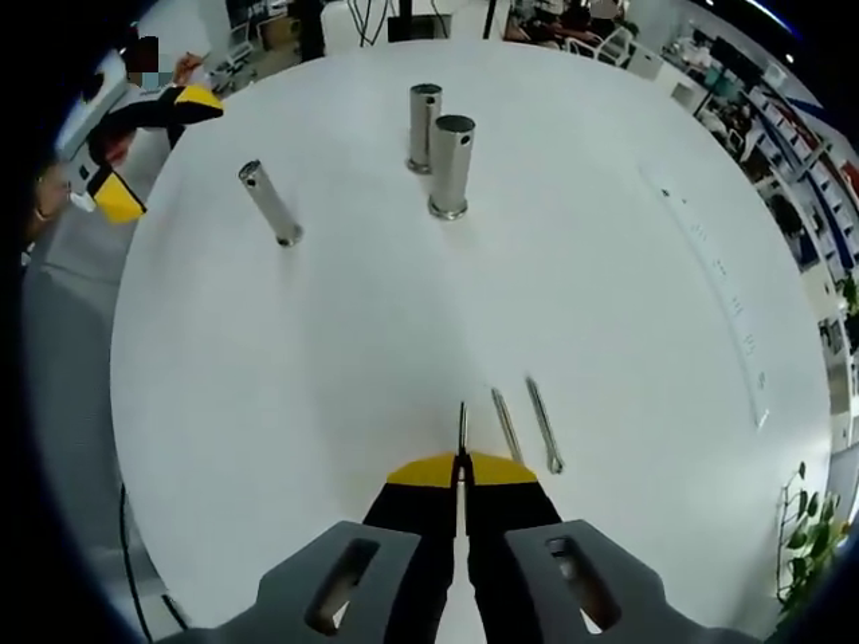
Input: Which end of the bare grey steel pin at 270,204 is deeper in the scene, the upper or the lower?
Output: Lower
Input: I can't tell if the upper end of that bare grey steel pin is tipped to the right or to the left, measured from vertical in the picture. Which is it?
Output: Left
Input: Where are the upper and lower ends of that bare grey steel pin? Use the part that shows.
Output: 246,164 and 296,243
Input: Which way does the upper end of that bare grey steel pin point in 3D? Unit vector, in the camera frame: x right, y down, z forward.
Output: [0.00, -0.31, -0.95]
